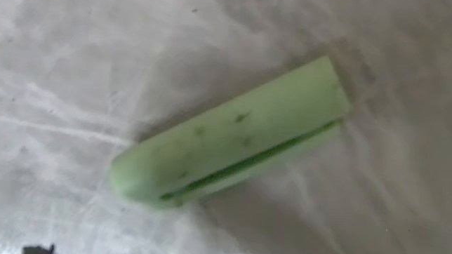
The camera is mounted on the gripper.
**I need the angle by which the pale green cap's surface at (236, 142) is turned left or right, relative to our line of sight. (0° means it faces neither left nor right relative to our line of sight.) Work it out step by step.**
Normal (right, down, forward): (-0.21, 0.13, -0.97)
Result: Left by 11 degrees

